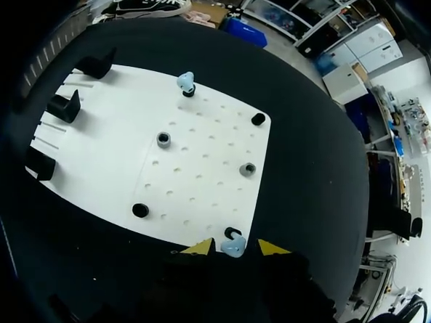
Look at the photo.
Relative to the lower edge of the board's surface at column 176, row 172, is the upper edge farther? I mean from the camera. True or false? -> true
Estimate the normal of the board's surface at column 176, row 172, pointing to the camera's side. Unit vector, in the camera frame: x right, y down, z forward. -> [0.27, -0.25, -0.93]
